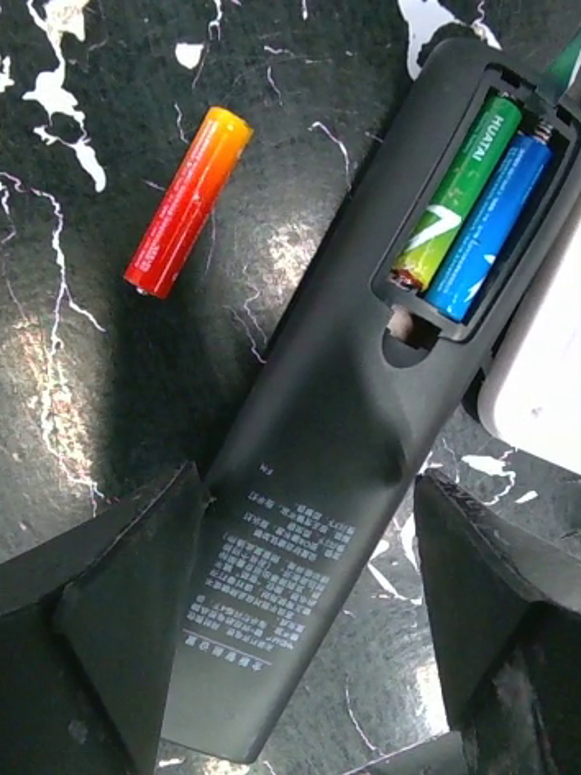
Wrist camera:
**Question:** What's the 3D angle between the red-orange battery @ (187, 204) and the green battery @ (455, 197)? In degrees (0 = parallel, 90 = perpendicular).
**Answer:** 0°

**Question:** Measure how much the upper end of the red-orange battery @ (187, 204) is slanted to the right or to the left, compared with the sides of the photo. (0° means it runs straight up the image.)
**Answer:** right by 27°

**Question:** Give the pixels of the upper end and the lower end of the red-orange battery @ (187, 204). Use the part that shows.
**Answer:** (234, 114) and (143, 291)

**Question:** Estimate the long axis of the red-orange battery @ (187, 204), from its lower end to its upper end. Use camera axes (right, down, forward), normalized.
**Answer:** [0.48, -0.87, -0.11]

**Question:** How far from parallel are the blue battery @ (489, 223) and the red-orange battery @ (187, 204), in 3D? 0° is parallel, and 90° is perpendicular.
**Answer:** 1°

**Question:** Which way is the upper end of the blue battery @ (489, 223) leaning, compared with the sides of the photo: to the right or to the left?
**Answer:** right

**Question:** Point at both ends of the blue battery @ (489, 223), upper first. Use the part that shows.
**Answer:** (543, 124) and (441, 313)

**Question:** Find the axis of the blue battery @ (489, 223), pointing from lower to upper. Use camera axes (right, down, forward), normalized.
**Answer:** [0.46, -0.88, -0.09]

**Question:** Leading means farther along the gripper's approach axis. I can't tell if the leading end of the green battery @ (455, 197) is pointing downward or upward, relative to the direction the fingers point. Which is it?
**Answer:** up

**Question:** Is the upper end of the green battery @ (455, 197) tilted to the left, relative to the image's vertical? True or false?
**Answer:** false

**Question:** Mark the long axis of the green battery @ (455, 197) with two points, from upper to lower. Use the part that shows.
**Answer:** (511, 97) and (404, 288)

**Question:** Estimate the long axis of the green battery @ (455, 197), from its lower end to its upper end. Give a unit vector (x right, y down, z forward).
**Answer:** [0.48, -0.87, -0.11]

